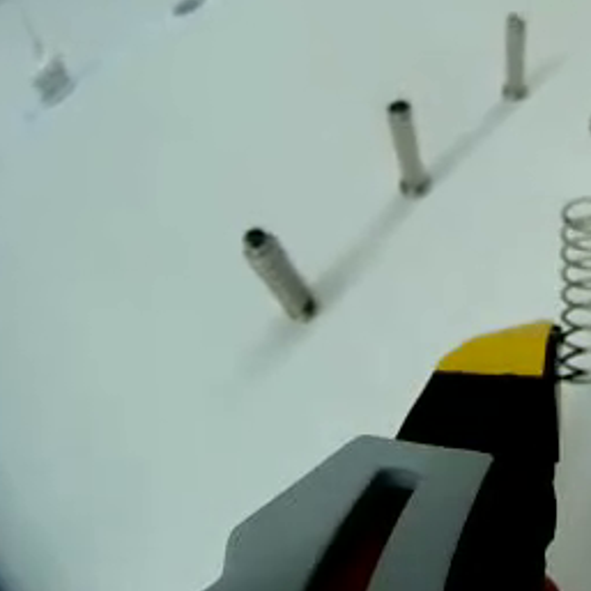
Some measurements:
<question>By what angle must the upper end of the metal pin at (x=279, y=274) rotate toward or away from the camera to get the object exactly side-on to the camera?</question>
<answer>Turn it 52° away from the camera.</answer>
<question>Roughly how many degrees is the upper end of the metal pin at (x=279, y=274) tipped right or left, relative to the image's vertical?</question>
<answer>34° left.</answer>
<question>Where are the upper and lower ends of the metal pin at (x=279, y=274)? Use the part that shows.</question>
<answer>(x=250, y=229) and (x=310, y=318)</answer>
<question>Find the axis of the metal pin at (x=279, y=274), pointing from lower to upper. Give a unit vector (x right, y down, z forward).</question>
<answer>x=-0.34, y=-0.48, z=-0.81</answer>
